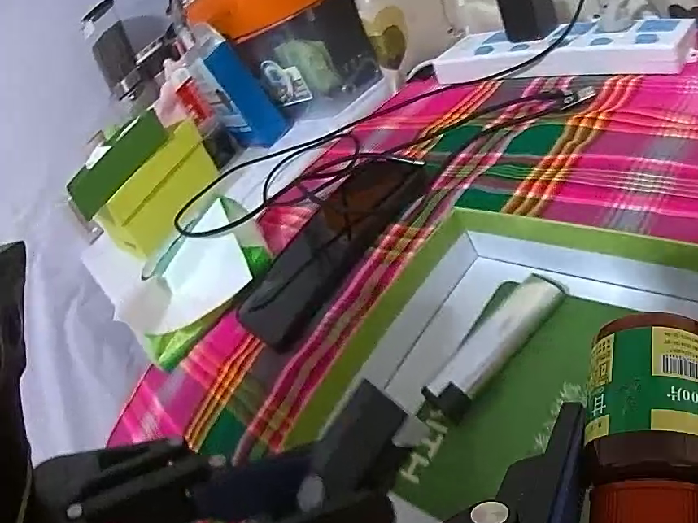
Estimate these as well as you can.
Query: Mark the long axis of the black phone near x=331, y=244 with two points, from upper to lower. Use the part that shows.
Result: x=411, y=151 and x=261, y=343
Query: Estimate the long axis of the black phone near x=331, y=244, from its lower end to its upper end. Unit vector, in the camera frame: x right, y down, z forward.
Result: x=0.58, y=-0.73, z=0.35
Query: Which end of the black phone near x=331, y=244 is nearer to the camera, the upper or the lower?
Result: the lower end
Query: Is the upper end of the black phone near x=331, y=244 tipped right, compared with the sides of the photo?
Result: yes
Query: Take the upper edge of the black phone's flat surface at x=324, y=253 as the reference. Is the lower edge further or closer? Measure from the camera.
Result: closer
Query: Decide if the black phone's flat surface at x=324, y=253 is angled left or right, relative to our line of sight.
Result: left
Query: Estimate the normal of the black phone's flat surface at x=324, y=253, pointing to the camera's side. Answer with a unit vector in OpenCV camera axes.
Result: x=-0.52, y=-0.67, z=-0.52
